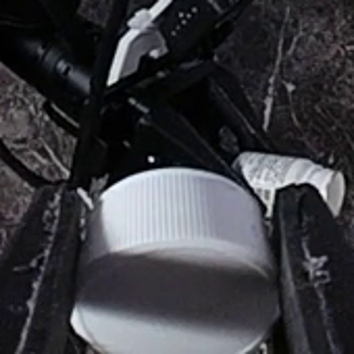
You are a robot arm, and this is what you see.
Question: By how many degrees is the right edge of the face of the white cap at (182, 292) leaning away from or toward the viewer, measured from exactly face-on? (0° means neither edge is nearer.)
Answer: Away from the viewer by 4 degrees.

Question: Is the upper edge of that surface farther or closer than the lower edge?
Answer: Closer.

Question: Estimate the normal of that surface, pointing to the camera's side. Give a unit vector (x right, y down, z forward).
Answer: x=0.04, y=0.65, z=-0.76

